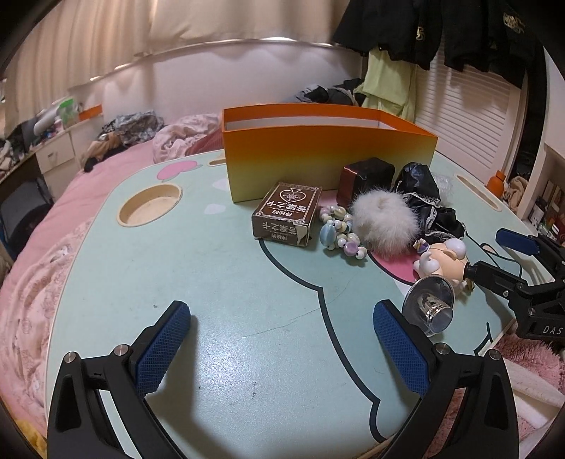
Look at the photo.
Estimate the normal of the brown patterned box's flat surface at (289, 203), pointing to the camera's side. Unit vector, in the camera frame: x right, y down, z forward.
[-0.03, -0.77, -0.63]

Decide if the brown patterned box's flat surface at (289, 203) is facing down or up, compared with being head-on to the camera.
up

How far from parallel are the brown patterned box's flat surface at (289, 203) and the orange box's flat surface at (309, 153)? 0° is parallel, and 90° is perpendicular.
87°

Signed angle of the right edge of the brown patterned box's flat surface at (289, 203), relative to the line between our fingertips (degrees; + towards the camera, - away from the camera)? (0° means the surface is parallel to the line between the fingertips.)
2

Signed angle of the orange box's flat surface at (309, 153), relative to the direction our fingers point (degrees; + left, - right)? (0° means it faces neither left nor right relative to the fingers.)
-16

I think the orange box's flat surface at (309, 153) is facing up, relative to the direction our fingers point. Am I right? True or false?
false

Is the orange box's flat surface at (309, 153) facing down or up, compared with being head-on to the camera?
down

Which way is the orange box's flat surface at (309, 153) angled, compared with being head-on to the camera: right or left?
right

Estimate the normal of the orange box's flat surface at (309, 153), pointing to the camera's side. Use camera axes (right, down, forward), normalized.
[0.24, 0.65, -0.72]

